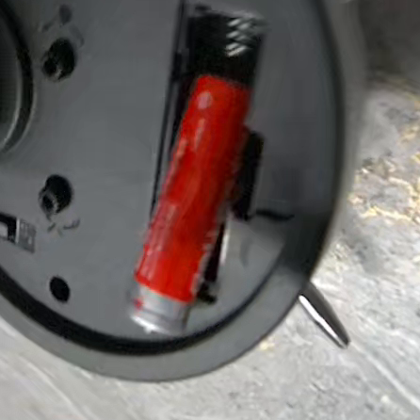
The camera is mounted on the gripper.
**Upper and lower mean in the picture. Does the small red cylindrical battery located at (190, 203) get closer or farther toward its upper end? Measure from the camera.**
closer

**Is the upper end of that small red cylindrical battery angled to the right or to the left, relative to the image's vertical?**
right

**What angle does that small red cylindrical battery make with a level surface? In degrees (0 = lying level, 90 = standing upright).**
15 degrees

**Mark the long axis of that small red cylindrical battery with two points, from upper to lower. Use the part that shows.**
(227, 79) and (152, 330)

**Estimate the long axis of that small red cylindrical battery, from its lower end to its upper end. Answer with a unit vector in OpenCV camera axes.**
(0.31, -0.92, -0.23)

